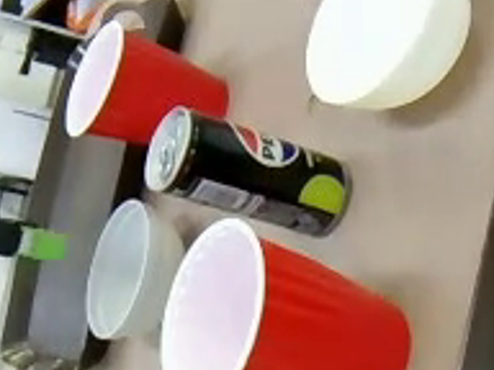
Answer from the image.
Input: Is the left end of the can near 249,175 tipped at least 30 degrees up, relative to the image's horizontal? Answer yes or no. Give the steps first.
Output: Ends: left 151,145; right 346,206
Result: No
